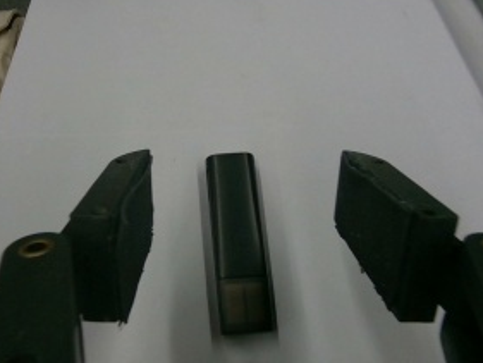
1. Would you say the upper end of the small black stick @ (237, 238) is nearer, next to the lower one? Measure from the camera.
no
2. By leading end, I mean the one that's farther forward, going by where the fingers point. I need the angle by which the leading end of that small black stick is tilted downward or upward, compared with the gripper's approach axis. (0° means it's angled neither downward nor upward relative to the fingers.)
upward by 42°
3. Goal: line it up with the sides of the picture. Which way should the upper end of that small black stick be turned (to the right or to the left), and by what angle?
turn it to the right by 5°
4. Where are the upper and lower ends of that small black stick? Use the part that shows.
(229, 152) and (246, 333)
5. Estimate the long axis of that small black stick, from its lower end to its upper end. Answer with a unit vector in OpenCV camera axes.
x=-0.09, y=-0.90, z=0.43
